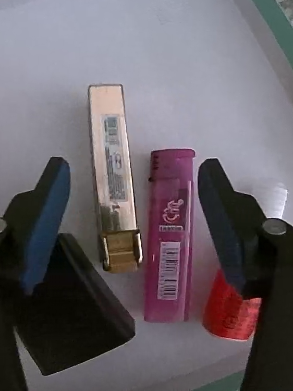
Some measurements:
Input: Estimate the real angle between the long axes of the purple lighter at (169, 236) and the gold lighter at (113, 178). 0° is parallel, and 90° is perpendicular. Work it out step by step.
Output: Ends: upper (171, 149); lower (166, 323)
Axis, lower to upper (right, down, forward): (0.03, -1.00, 0.07)
Other ends: upper (105, 83); lower (123, 272)
Other axis, lower to upper: (-0.12, -0.99, 0.07)
Result: 8°.
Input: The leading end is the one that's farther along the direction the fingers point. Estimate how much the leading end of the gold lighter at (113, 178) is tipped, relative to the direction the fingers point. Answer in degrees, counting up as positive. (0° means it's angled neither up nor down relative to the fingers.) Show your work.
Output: Ends: upper (105, 83); lower (123, 272)
Axis, lower to upper (right, down, forward): (-0.12, -0.99, 0.07)
Fingers: (-0.05, -0.58, 0.82)
Result: 50
